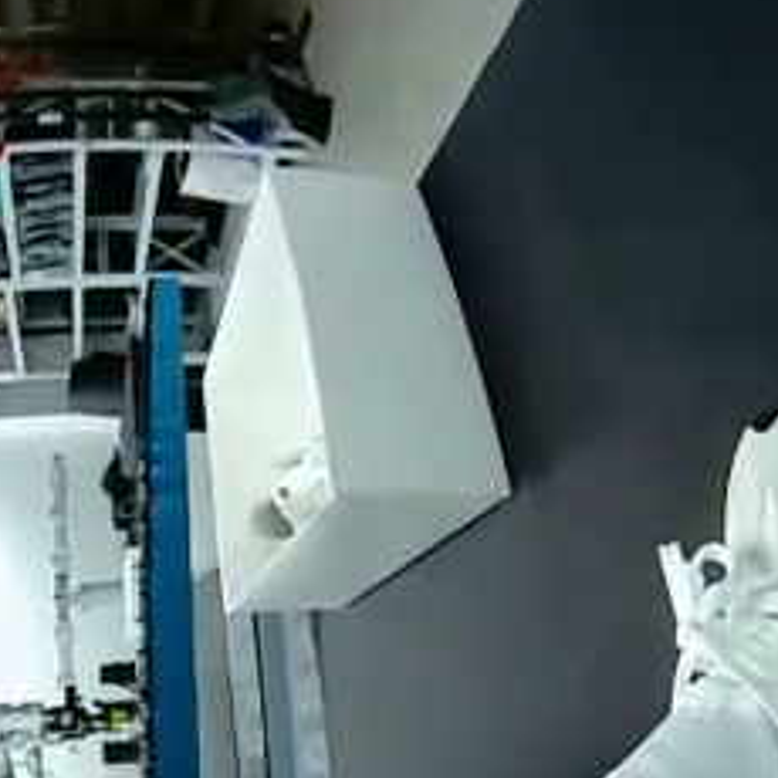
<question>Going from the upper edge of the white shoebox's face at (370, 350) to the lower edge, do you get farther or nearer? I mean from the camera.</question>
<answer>nearer</answer>
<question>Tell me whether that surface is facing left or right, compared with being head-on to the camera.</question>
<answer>right</answer>
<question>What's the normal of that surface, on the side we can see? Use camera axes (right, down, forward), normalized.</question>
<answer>[0.43, -0.50, -0.75]</answer>
